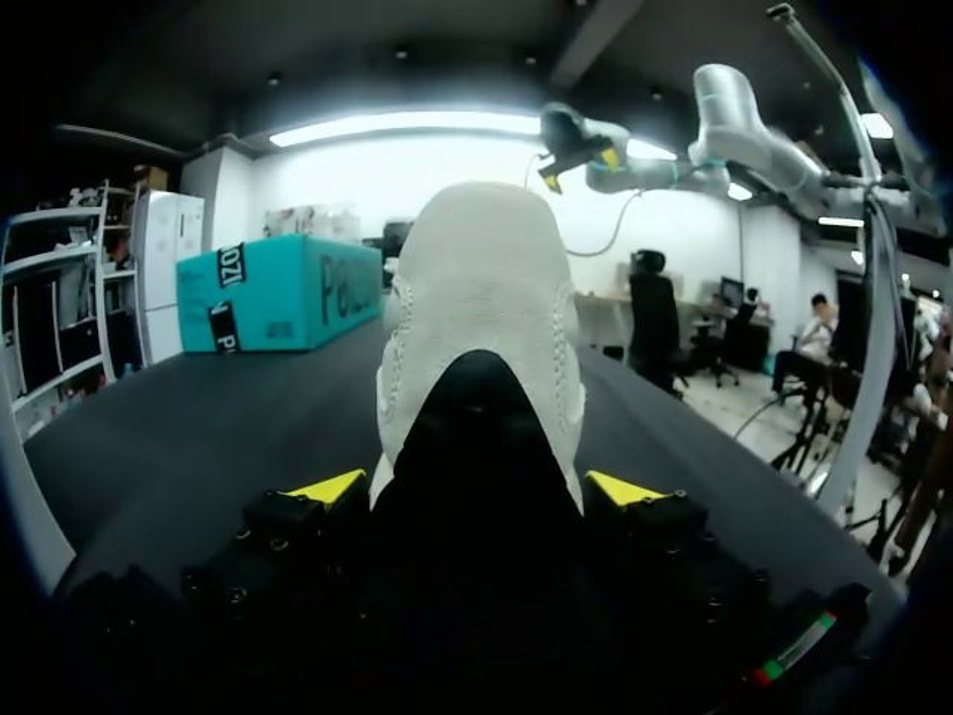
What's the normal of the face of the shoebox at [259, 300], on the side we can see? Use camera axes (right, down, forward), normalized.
[0.06, 0.28, -0.96]
